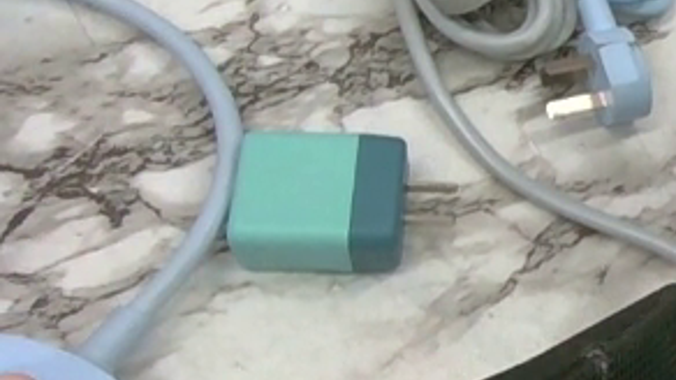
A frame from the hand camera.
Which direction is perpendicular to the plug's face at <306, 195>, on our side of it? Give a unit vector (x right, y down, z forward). x=-0.10, y=-0.43, z=-0.90
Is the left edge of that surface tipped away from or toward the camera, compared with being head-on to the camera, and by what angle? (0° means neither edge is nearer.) 8° away
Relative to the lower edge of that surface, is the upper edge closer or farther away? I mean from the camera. Farther away
